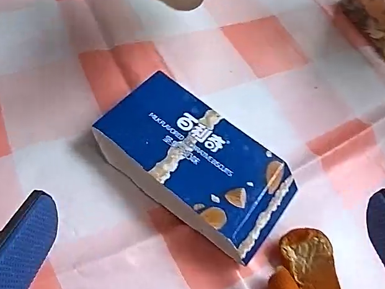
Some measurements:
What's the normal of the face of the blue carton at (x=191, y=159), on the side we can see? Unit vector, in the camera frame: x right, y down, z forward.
x=0.13, y=-0.49, z=-0.86
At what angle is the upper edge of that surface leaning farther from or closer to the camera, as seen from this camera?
28° farther
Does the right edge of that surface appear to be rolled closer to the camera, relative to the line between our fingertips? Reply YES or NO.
NO
